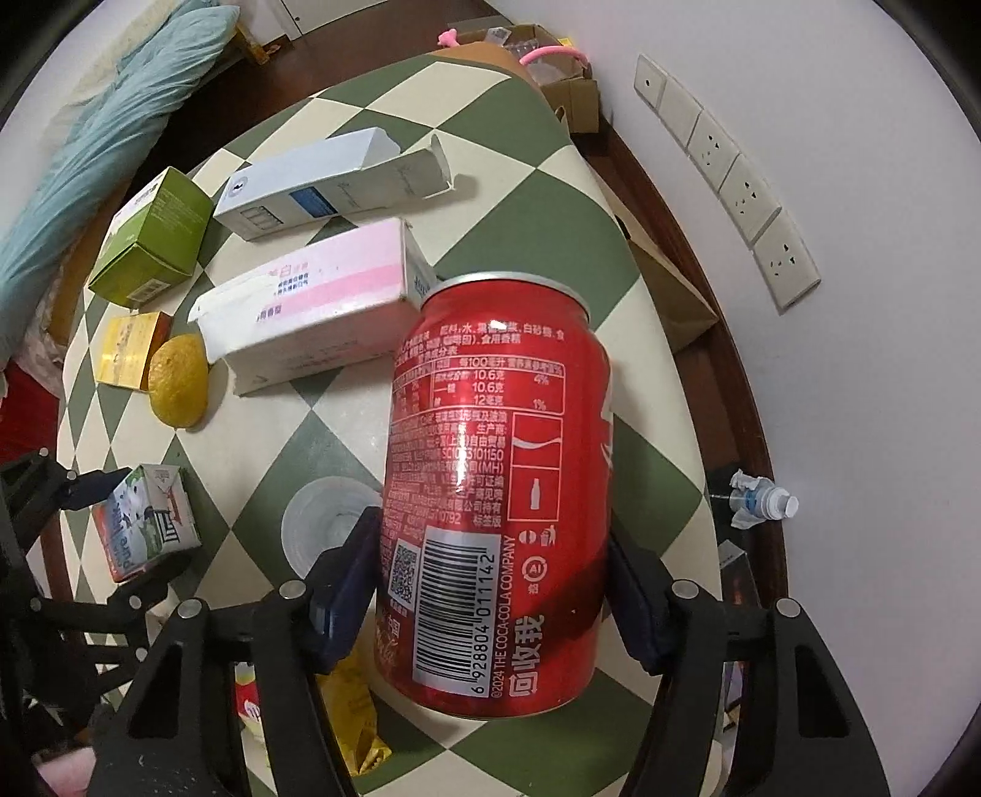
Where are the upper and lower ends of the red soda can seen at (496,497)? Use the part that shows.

(520,272) and (467,718)

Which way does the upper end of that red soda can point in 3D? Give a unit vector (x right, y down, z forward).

x=0.12, y=-0.96, z=0.25

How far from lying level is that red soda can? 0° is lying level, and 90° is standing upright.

3°

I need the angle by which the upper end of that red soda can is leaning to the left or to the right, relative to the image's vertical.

7° right

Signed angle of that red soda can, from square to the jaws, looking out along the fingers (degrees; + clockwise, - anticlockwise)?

7

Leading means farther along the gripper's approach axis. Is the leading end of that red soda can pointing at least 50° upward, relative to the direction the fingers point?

yes

